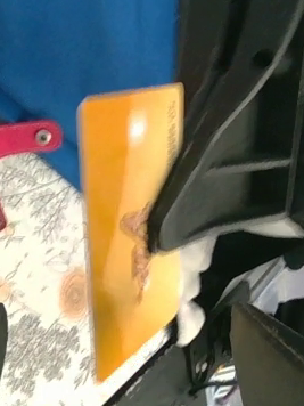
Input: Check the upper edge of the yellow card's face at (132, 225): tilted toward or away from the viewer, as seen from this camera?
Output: Toward
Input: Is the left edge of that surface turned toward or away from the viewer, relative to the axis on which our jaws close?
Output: Toward
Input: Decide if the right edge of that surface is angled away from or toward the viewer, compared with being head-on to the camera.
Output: Away
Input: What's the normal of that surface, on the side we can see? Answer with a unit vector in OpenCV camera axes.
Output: (0.81, 0.11, -0.57)
